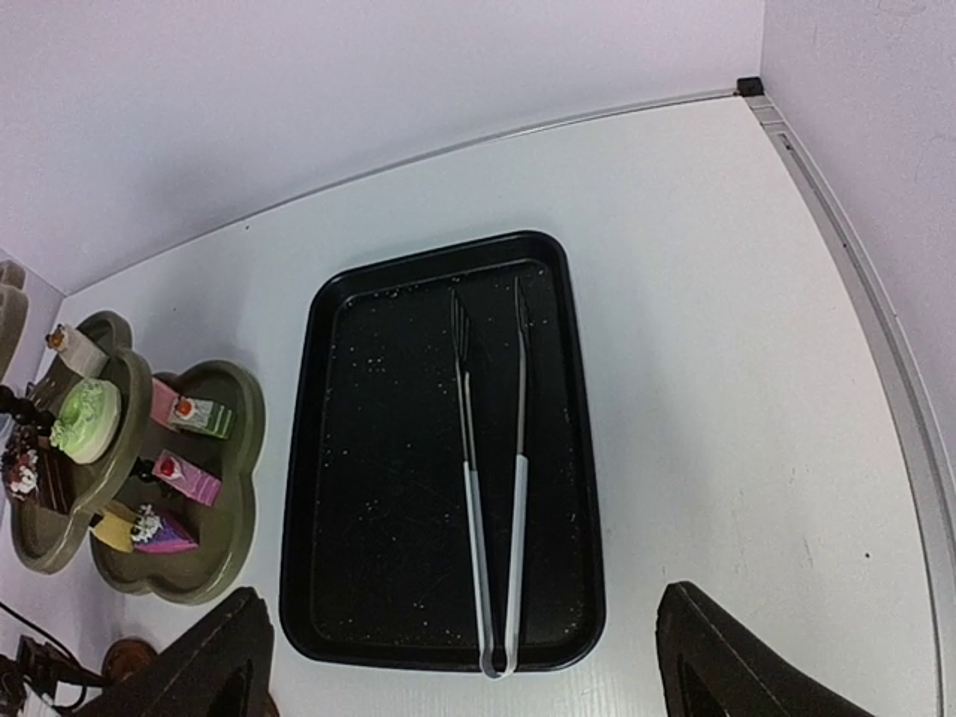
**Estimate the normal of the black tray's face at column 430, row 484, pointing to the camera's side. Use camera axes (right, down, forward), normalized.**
x=-0.28, y=-0.44, z=-0.85

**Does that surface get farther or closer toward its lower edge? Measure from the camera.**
closer

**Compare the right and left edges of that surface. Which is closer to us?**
right

